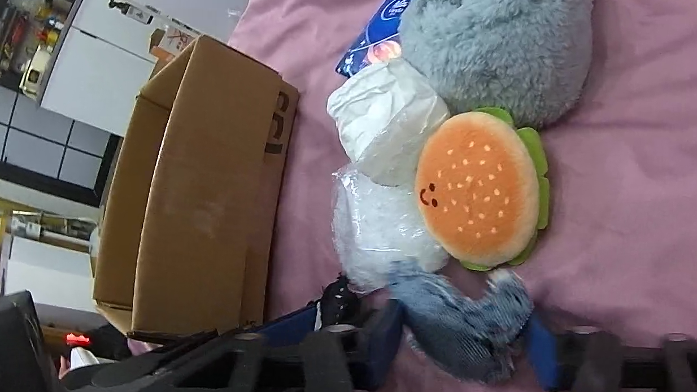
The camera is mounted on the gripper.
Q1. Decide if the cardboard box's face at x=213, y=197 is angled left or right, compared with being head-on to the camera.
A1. Right.

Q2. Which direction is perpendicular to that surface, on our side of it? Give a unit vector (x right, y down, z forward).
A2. [0.65, -0.11, -0.75]

